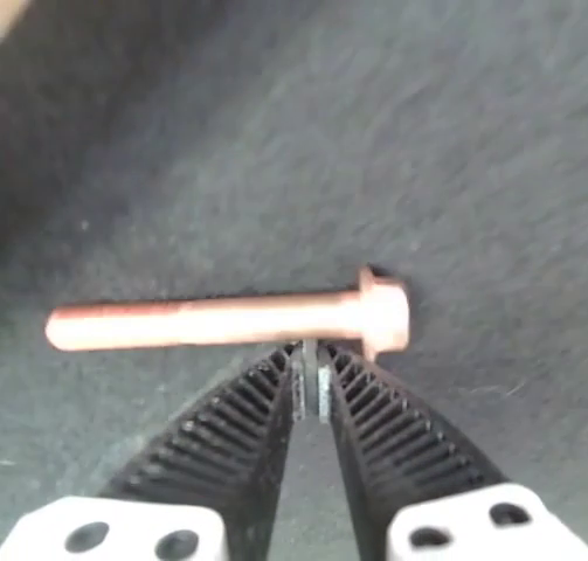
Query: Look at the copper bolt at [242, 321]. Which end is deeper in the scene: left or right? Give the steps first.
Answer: Ends: left [46, 331]; right [408, 311]
Axis, right to left (right, down, forward): x=-0.99, y=0.05, z=0.12
Result: Left.
